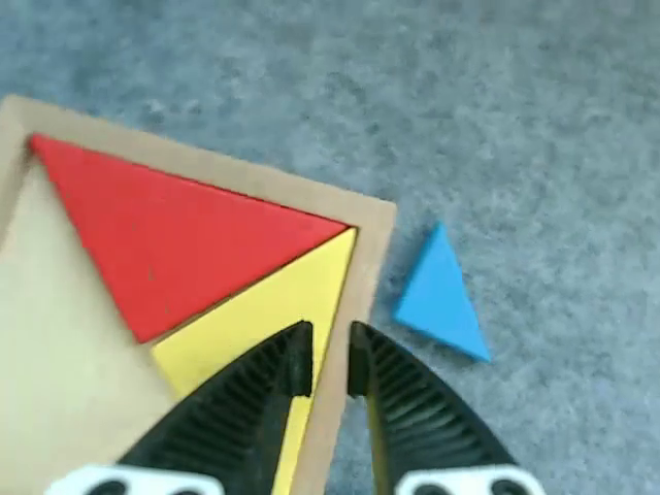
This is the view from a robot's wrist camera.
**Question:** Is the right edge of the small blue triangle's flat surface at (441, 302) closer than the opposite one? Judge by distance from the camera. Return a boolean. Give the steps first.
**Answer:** Normal (right, down, forward): (0.12, -0.14, -0.98)
Result: false

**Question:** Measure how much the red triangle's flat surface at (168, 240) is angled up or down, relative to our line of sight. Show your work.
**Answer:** Normal (right, down, forward): (0.09, -0.11, -0.99)
Result: 7 deg up

